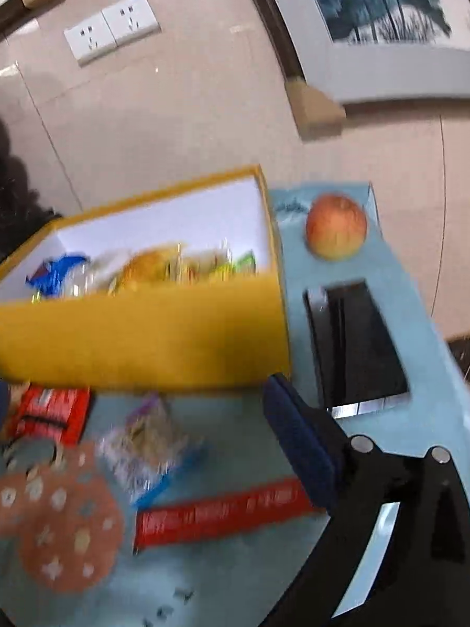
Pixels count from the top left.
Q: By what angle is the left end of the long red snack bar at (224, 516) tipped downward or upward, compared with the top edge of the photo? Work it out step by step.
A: Ends: left (131, 530); right (314, 489)
Result: downward by 12°
